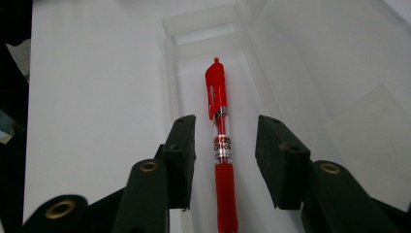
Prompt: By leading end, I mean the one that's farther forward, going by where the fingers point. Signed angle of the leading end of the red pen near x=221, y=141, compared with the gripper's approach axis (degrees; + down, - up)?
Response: -41

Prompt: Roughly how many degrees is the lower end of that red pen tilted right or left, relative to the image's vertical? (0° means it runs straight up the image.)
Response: Right by 6 degrees

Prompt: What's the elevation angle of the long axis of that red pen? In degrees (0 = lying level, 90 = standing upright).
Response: 1 degree

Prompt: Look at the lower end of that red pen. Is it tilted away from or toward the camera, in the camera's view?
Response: Toward

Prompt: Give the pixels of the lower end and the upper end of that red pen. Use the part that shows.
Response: x=230, y=232 and x=213, y=59

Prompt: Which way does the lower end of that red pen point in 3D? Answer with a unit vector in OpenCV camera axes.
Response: x=0.05, y=0.86, z=-0.51

